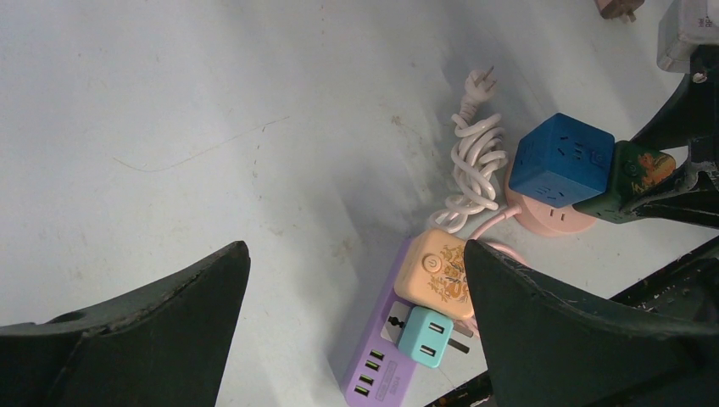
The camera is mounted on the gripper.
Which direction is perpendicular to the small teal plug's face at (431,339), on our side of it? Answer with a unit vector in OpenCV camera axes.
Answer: [0.14, -0.13, -0.98]
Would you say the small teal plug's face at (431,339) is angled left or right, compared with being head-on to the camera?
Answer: right
